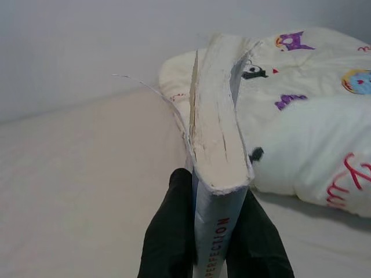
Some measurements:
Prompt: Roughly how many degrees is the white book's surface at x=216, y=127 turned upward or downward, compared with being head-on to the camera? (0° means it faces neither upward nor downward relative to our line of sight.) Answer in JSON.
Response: {"direction": "up", "degrees": 39}

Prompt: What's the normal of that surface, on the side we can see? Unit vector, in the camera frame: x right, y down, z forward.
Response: (-0.08, -0.60, -0.80)

